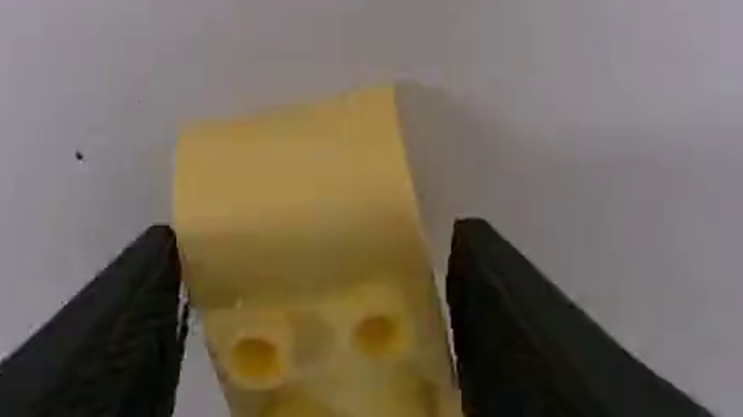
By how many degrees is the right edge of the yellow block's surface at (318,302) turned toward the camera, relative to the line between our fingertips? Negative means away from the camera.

1

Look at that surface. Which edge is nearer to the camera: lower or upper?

upper

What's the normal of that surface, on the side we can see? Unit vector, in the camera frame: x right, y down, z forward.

[0.05, 0.47, -0.88]

